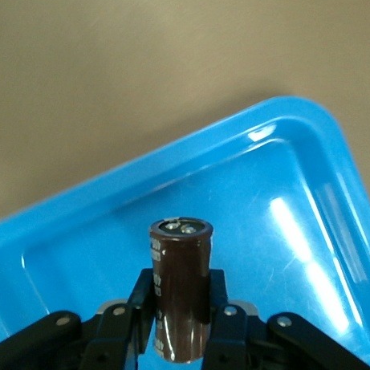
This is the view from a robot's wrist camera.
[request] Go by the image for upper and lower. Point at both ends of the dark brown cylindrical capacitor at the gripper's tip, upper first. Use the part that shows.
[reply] (x=179, y=217) and (x=182, y=362)
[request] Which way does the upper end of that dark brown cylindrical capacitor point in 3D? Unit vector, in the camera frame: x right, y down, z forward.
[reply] [-0.02, -0.99, -0.13]
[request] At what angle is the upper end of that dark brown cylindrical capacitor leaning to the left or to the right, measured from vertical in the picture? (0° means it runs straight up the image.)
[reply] 1 degree to the left
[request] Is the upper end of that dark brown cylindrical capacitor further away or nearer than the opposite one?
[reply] Nearer
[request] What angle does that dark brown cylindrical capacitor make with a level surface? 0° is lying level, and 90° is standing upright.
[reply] 1 degree
